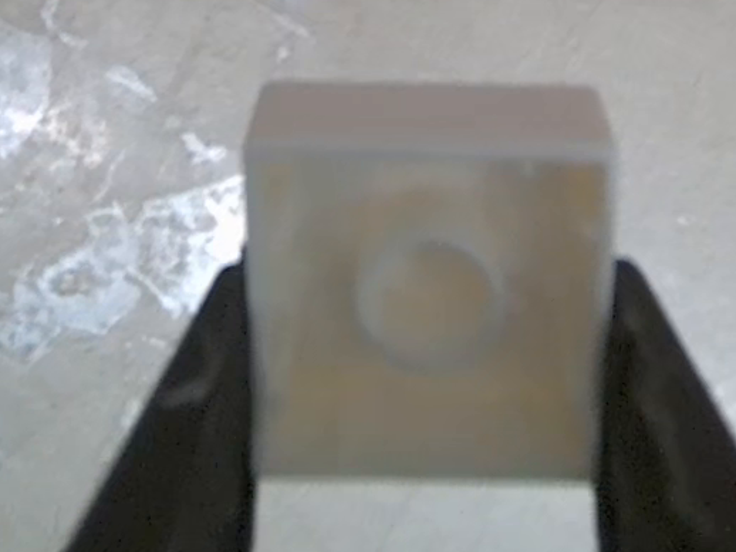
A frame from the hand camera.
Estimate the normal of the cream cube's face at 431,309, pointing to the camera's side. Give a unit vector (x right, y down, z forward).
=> (-0.01, 0.59, -0.81)
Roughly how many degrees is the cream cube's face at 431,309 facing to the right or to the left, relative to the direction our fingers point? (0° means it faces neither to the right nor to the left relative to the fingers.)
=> 1 deg right
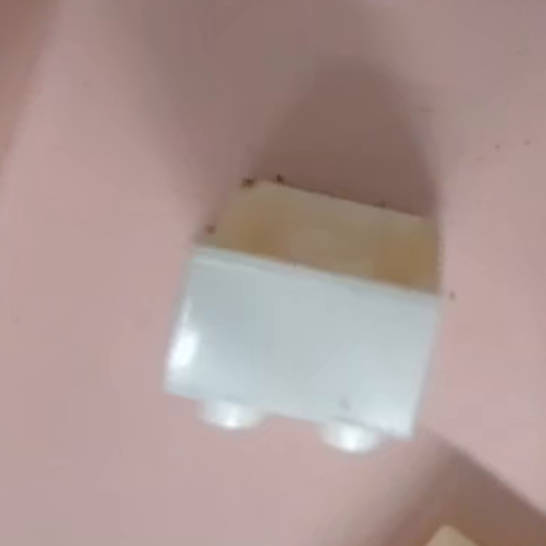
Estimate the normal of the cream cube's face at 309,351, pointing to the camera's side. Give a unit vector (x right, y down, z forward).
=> (-0.09, 0.24, -0.97)
